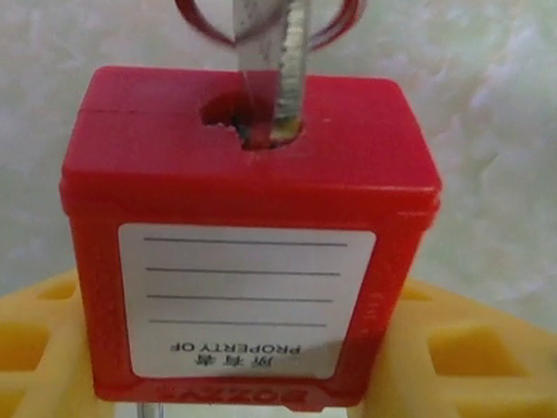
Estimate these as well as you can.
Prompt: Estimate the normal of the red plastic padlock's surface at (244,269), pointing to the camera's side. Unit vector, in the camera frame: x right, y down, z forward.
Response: [0.06, 0.68, -0.73]

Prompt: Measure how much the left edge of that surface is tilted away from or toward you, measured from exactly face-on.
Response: 1° toward

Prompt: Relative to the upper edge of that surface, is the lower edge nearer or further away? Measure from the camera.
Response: further away

